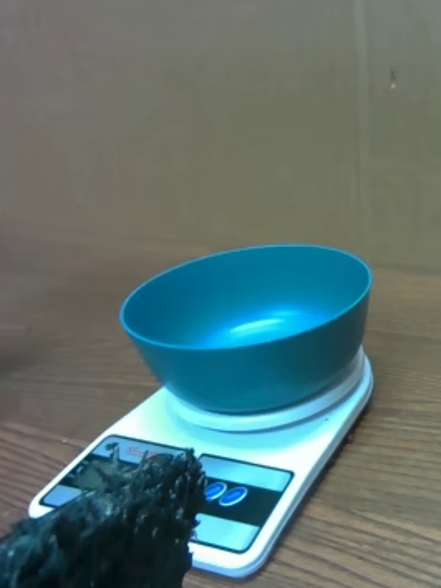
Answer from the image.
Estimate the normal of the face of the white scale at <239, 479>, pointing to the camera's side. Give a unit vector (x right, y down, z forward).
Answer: x=-0.22, y=-0.86, z=-0.46
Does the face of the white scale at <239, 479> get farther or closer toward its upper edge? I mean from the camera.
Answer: farther
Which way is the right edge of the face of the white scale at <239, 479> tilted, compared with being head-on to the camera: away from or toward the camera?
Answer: toward the camera
